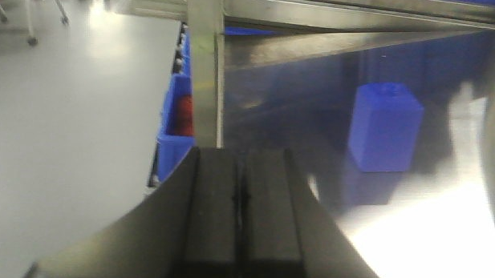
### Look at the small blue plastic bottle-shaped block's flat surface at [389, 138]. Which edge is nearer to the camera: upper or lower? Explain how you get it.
Normal (right, down, forward): x=0.02, y=0.57, z=-0.82
Result: upper

